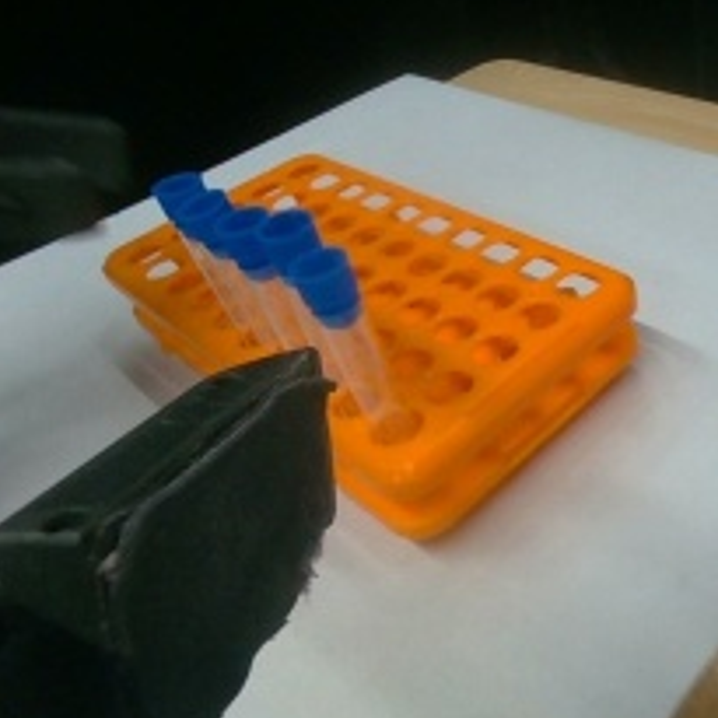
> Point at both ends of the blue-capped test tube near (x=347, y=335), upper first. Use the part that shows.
(x=312, y=250) and (x=381, y=418)
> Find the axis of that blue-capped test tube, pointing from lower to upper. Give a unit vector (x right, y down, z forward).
(-0.26, -0.65, -0.72)
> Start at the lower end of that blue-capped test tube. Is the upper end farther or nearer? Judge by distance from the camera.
nearer
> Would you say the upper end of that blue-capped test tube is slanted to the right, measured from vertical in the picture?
nope
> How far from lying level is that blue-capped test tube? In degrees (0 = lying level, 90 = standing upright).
80 deg
